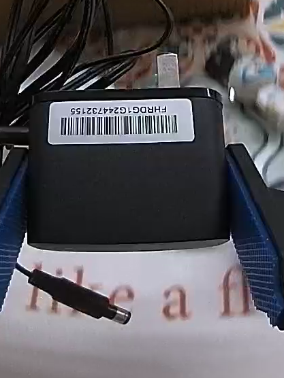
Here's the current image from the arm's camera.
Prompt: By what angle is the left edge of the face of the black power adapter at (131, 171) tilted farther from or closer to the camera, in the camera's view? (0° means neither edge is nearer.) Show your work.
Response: Normal (right, down, forward): (-0.01, -0.10, -0.99)
Result: 2 degrees farther from the camera

